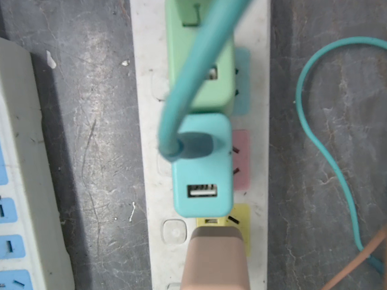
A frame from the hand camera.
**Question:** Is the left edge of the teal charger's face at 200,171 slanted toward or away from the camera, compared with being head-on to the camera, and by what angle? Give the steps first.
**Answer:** Normal (right, down, forward): (-0.14, 0.05, -0.99)
Result: 7° away from the camera

